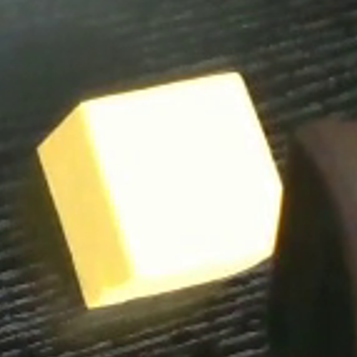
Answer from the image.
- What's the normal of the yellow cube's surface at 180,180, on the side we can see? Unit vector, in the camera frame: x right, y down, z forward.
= x=0.33, y=-0.24, z=-0.91
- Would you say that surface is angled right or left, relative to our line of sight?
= right
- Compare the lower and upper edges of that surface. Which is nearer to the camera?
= lower
